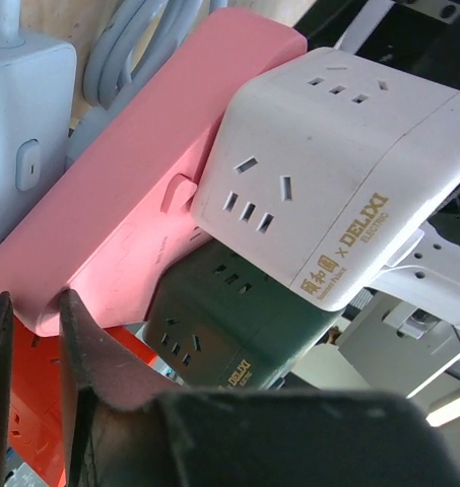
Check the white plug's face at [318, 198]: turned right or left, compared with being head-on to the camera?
left
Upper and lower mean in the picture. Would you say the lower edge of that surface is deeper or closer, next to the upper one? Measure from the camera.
deeper
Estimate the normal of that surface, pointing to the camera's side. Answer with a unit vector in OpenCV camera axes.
[-0.48, 0.43, -0.77]
